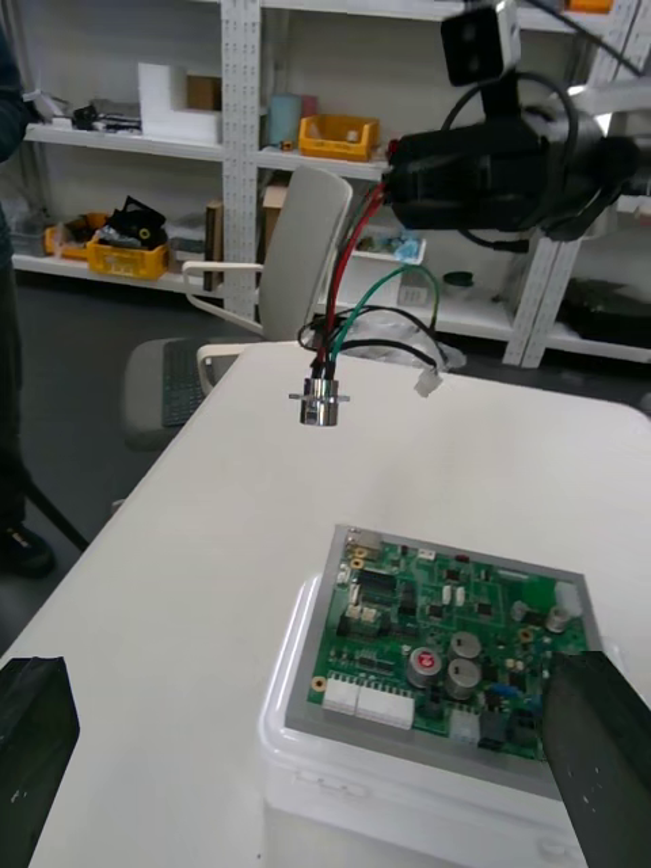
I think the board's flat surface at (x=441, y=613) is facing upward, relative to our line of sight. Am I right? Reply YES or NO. YES
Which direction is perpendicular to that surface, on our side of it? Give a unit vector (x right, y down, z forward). (0.07, -0.83, -0.55)
